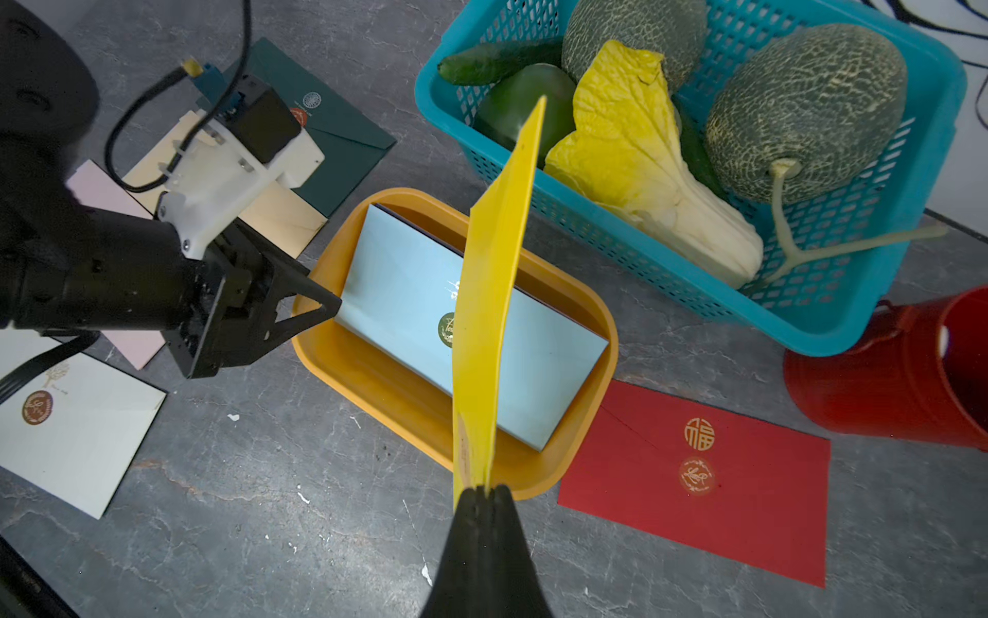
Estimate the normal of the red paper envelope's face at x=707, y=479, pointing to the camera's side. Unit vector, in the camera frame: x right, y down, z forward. [-0.01, -0.21, -0.98]
